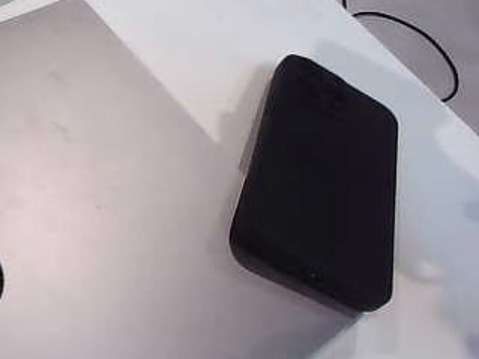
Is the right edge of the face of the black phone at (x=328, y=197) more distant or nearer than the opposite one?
More distant.
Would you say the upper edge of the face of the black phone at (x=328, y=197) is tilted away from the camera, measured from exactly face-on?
Yep.
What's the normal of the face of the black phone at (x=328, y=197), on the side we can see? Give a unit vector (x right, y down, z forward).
[0.56, -0.60, -0.57]
